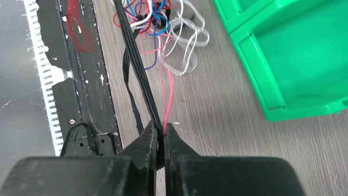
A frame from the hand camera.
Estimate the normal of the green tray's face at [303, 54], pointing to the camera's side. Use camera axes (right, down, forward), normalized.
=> (-0.14, 0.02, -0.99)
